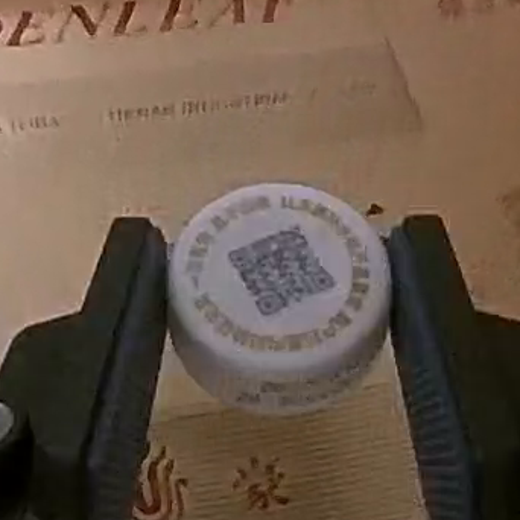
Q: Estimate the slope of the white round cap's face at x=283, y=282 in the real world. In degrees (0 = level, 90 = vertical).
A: 5 degrees.
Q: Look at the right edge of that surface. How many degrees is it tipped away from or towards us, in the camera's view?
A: Towards us by 1 degree.
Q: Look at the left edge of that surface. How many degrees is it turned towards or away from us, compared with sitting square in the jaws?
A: Away from us by 2 degrees.
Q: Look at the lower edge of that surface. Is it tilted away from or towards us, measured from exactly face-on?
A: Towards us.
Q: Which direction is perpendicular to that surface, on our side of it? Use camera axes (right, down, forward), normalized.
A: x=-0.03, y=-0.47, z=-0.88
